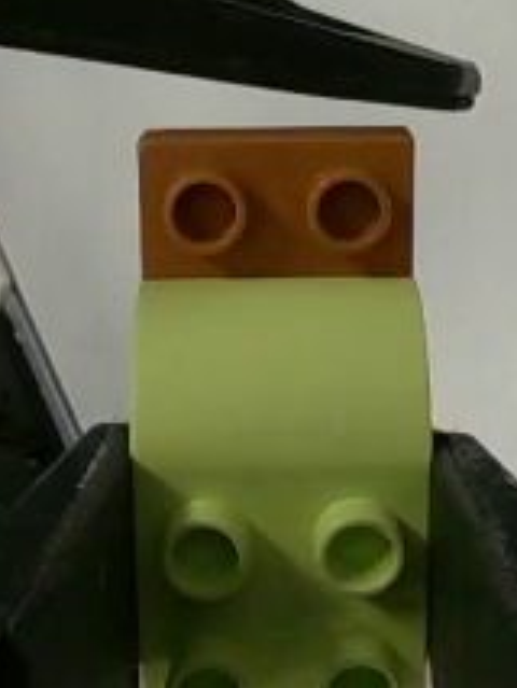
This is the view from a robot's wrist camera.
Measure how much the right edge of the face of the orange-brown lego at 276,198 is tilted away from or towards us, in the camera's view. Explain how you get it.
Normal (right, down, forward): x=0.00, y=0.20, z=-0.98
Result: away by 1°
